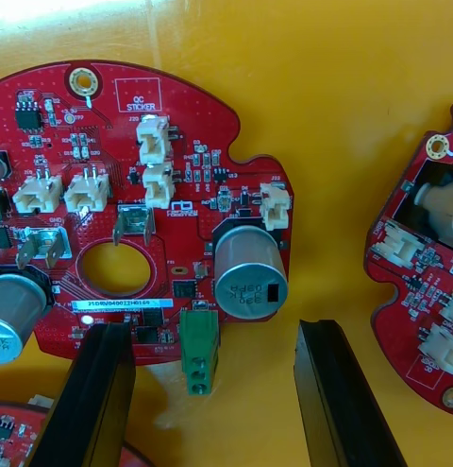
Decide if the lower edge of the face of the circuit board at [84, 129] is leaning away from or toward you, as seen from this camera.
Away
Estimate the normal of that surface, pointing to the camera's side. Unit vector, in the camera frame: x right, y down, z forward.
x=0.04, y=0.57, z=-0.82
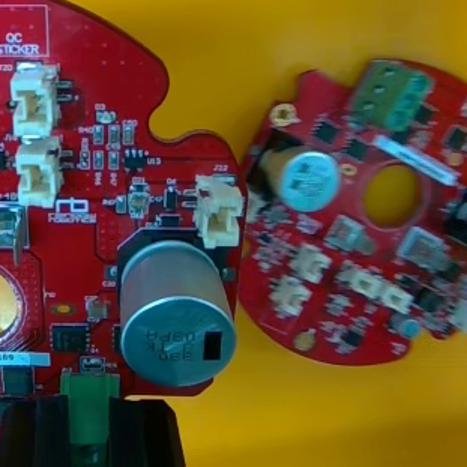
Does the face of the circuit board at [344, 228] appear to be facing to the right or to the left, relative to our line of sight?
Right
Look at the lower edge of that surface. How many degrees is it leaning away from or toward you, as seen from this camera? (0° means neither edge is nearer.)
Away by 22 deg
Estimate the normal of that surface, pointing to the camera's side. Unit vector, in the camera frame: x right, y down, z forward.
x=0.32, y=0.34, z=-0.88
